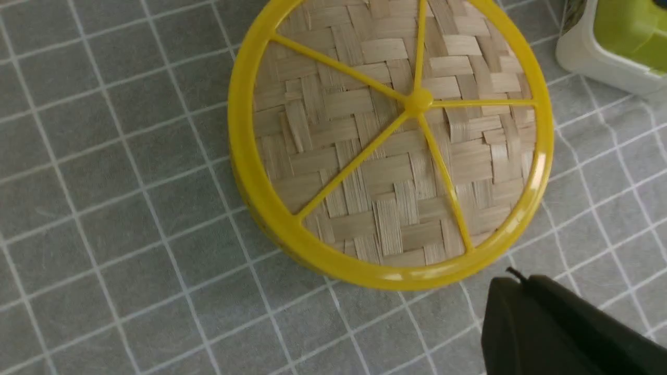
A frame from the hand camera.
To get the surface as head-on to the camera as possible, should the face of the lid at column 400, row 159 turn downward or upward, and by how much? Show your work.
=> Normal (right, down, forward): [0.19, -0.13, -0.97]
Result: turn it 11° down
